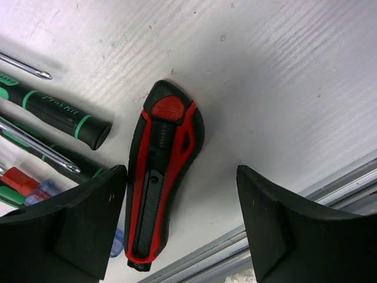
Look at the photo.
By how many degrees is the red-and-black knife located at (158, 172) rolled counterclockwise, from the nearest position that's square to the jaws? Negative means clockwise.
-15

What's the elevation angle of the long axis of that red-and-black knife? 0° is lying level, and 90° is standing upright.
1°.

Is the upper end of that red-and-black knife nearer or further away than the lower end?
Nearer.

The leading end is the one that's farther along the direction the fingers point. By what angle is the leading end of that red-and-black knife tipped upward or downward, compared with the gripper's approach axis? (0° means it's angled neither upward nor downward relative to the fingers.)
Up by 67°.

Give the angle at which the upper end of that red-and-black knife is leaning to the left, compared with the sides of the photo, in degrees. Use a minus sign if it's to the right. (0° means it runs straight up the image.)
-12

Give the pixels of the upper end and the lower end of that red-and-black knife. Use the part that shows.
(177, 83) and (138, 270)

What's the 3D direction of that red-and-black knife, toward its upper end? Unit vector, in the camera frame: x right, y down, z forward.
[0.23, -0.87, -0.44]

